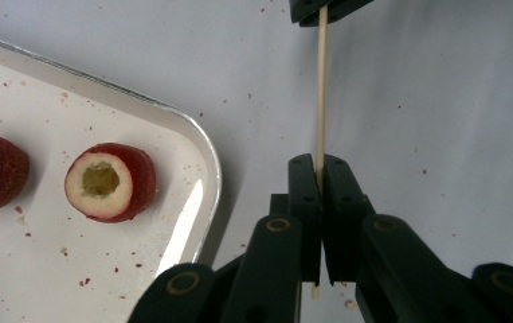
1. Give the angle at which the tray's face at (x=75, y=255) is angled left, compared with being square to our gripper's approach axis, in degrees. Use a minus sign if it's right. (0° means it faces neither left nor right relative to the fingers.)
-2
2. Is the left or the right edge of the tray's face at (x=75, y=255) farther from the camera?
left
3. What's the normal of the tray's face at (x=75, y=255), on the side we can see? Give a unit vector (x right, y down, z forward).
[-0.07, -0.02, -1.00]
